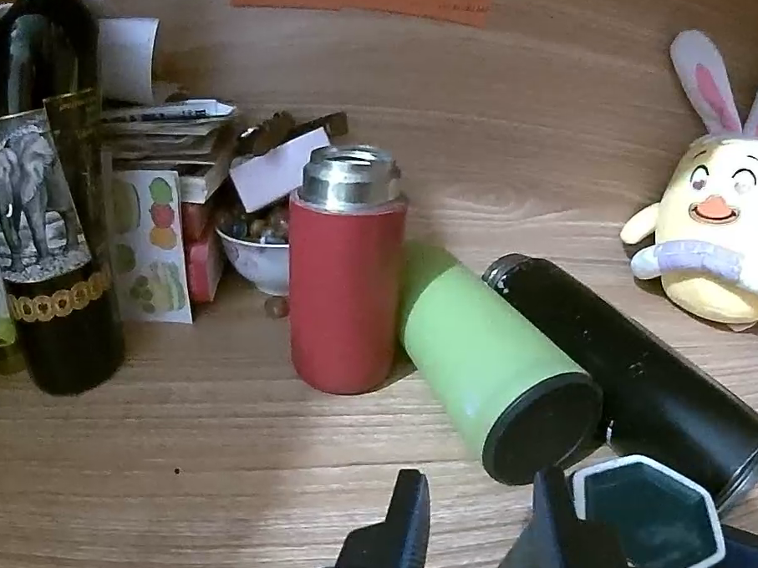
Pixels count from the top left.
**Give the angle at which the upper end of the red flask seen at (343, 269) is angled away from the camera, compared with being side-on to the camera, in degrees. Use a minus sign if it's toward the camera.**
-24

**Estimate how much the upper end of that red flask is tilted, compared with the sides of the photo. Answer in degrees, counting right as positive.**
2

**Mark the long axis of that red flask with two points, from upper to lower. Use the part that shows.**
(349, 145) and (342, 394)

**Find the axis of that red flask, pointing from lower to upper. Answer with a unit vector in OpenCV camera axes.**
x=0.05, y=-0.91, z=-0.41

